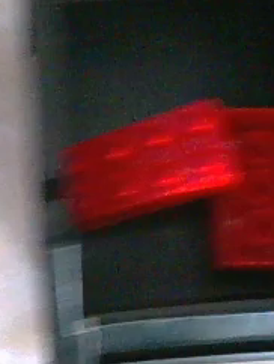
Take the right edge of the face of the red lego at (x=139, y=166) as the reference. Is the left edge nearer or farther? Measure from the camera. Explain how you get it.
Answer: Normal (right, down, forward): x=-0.17, y=-0.18, z=-0.97
Result: farther
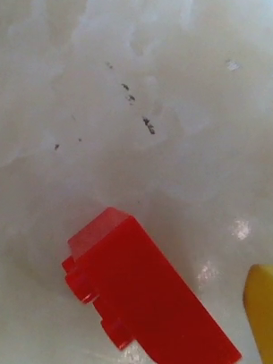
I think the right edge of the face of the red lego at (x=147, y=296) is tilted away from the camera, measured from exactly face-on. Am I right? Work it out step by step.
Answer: Normal (right, down, forward): x=0.24, y=-0.03, z=-0.97
Result: yes
